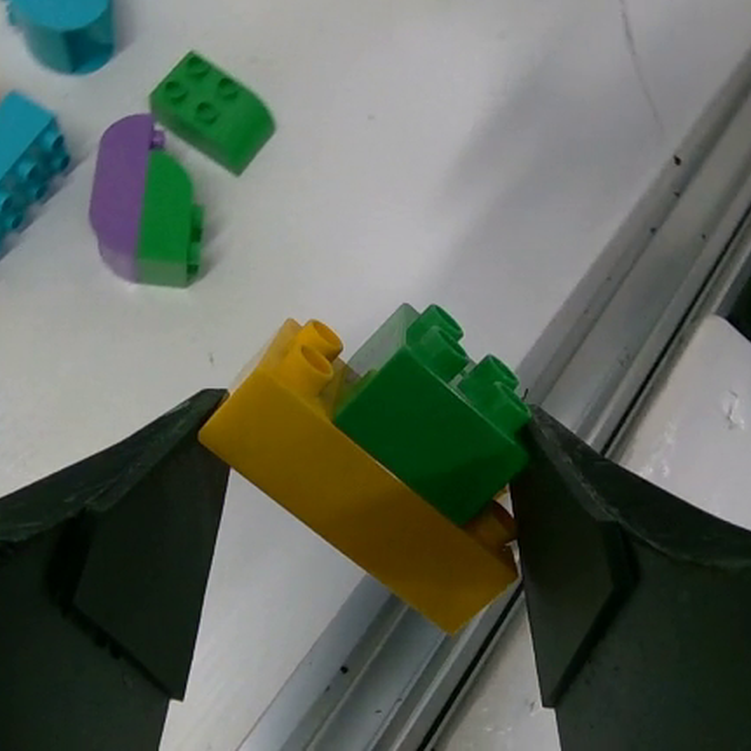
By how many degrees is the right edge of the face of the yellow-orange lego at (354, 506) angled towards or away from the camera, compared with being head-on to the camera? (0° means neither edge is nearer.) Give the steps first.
Normal (right, down, forward): (-0.08, 0.31, -0.95)
Result: Towards the camera by 7°
